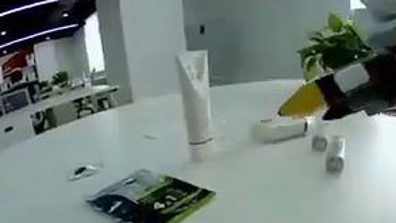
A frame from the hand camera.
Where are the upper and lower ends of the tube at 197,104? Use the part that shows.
191,50 and 203,159
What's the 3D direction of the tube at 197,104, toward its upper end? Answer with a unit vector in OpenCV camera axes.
x=-0.10, y=-0.98, z=-0.18
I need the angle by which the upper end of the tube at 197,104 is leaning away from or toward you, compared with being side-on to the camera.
9° toward me.
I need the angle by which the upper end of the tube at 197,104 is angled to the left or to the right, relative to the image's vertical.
6° to the left.
